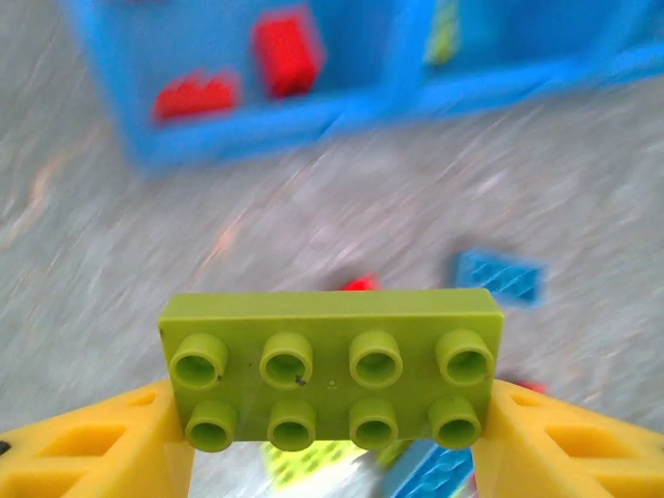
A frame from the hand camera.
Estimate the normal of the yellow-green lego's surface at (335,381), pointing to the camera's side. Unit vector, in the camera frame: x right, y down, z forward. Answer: [-0.01, 0.33, -0.94]
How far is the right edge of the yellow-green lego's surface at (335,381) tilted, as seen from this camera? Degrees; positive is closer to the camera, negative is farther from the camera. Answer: 0
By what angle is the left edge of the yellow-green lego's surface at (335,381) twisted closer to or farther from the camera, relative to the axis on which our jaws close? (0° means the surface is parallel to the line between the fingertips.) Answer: 0°
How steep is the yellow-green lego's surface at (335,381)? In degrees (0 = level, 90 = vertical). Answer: 28°
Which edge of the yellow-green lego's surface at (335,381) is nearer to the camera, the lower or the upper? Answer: the upper edge
